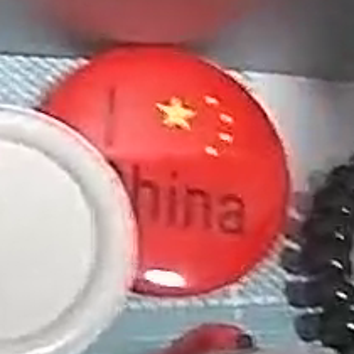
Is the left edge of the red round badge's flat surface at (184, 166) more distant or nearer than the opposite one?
nearer
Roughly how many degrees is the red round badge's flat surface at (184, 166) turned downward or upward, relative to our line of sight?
24° up
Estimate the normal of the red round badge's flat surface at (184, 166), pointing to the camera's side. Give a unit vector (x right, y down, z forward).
(0.32, -0.38, -0.87)
